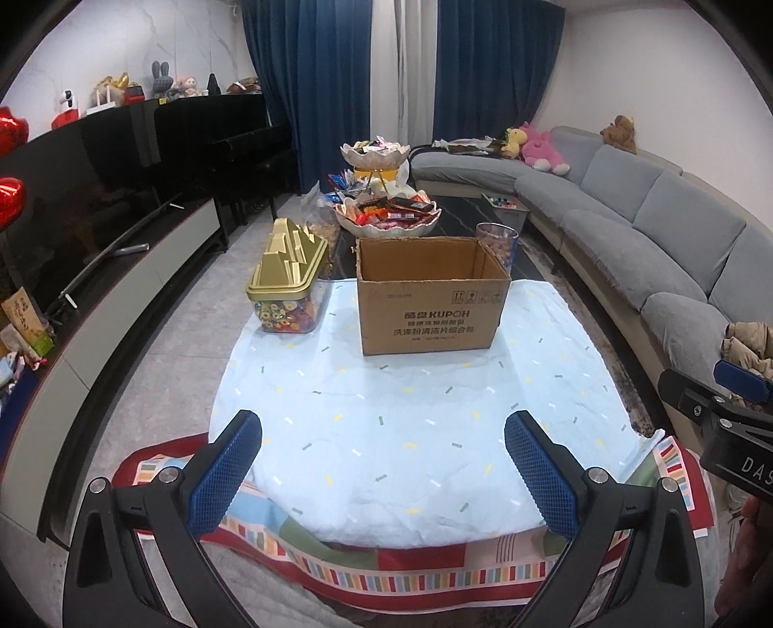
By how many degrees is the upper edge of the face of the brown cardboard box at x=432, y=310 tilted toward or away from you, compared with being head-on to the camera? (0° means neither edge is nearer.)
40 degrees toward me
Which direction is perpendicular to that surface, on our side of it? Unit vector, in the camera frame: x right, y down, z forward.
[0.07, 0.64, -0.76]
